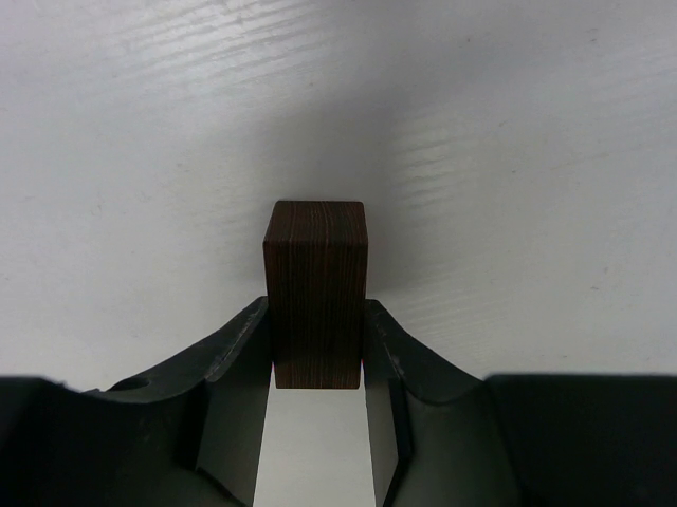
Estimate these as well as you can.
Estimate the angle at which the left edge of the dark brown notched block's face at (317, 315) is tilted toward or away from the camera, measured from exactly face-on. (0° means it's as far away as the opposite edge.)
away by 3 deg
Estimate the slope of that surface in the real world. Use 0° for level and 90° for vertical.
1 deg
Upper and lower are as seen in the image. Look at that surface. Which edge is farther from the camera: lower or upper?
lower
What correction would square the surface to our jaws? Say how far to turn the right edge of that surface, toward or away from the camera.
turn it away from the camera by 1 deg
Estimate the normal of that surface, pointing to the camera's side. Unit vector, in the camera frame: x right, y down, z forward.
(-0.01, 0.52, -0.86)
